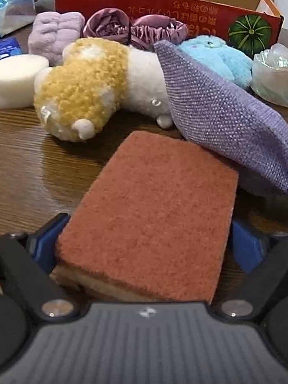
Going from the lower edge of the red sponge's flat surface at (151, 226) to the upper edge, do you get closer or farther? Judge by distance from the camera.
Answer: farther
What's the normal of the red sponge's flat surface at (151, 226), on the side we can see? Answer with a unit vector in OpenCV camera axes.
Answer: x=0.04, y=-0.70, z=-0.71
